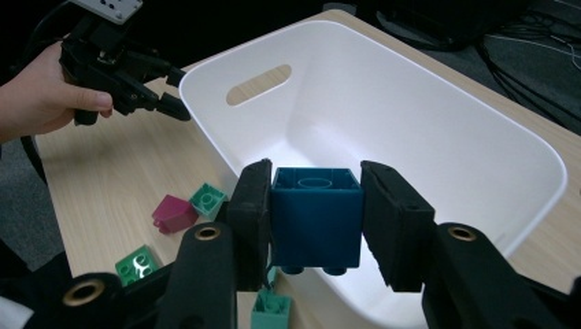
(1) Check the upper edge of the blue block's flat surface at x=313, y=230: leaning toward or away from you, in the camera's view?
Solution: Toward.
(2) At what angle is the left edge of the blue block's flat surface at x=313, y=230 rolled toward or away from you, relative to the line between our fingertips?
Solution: Away by 1°.
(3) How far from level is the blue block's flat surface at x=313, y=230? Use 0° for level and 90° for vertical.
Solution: 51°.
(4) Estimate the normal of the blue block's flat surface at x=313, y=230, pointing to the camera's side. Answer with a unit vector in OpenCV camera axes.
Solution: (-0.02, 0.22, -0.97)
